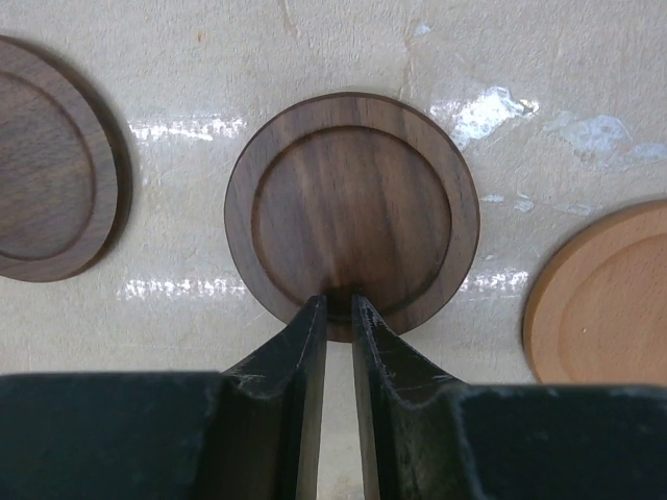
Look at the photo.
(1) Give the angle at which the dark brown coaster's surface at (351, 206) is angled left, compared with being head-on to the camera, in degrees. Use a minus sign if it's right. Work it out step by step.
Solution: Normal (right, down, forward): (-0.10, 0.29, -0.95)
Result: 4
